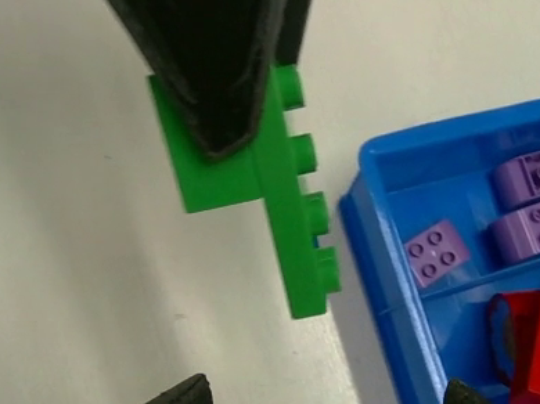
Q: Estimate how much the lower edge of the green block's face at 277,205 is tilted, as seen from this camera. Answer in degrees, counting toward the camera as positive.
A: -8
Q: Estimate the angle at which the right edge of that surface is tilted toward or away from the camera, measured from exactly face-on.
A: 5 degrees toward
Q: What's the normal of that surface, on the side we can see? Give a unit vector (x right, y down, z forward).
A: (-0.10, 0.13, -0.99)
